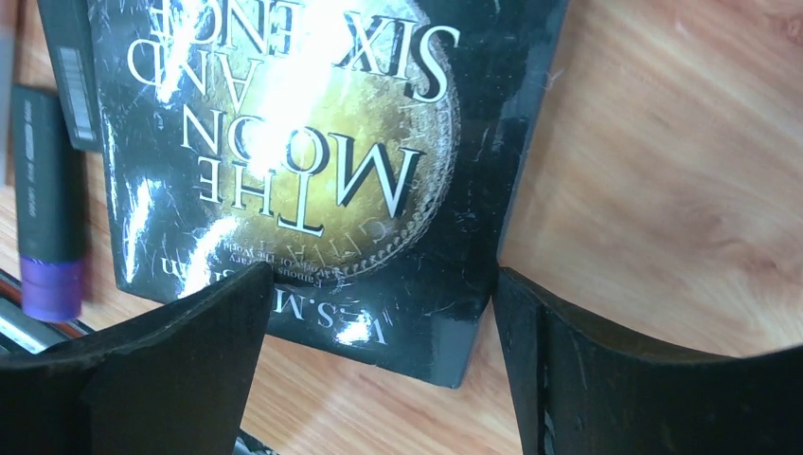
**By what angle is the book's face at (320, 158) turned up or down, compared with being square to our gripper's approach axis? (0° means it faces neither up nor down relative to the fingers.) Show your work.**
Normal (right, down, forward): (-0.18, 0.33, -0.92)
Fingers: (0.00, -0.77, 0.64)
Result: up by 31°

